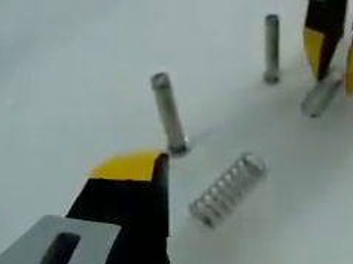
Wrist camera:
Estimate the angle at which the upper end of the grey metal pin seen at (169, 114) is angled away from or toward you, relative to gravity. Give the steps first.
Ends: upper (158, 73); lower (182, 155)
Axis, lower to upper (right, down, forward): x=-0.19, y=-0.69, z=-0.70
Up: x=-0.19, y=-0.70, z=-0.69
Result: 1° toward
